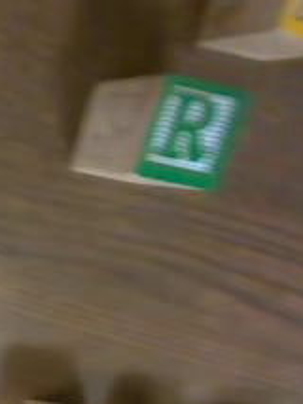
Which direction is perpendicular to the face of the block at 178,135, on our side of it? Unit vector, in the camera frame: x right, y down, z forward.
x=0.63, y=0.14, z=-0.76
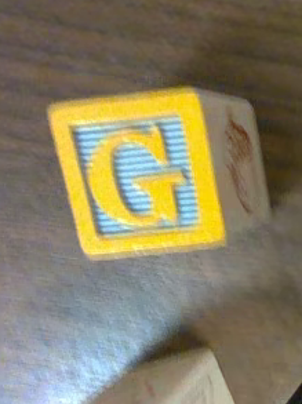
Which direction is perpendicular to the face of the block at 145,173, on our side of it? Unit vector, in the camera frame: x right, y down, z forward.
x=-0.48, y=0.12, z=-0.87
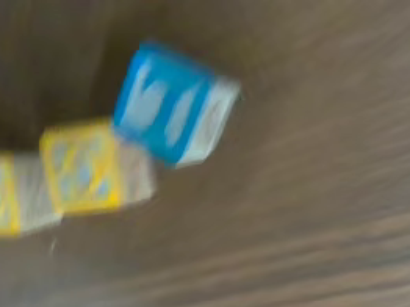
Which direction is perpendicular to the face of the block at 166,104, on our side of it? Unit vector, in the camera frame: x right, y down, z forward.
x=-0.30, y=0.04, z=-0.95
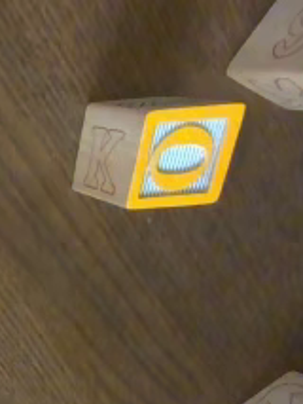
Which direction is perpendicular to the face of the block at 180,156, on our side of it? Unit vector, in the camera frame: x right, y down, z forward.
x=0.58, y=0.24, z=-0.78
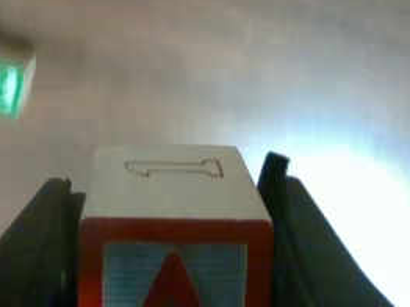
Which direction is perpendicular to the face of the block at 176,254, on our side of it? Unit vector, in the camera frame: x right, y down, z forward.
x=0.11, y=0.25, z=-0.96
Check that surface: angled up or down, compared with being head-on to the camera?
down
